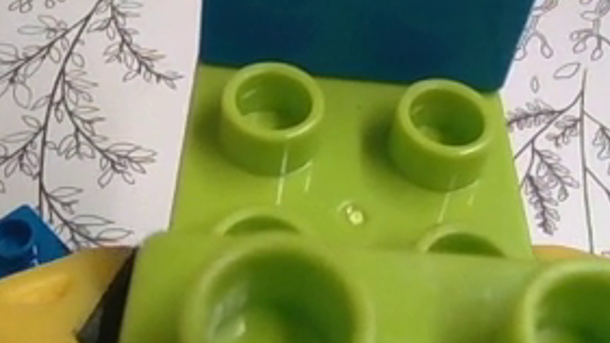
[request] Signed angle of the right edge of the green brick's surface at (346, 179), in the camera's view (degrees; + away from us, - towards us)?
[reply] 9
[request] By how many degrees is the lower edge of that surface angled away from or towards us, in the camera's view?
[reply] 36 degrees towards us
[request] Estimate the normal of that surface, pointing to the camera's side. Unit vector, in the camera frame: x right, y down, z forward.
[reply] (0.09, -0.59, -0.80)
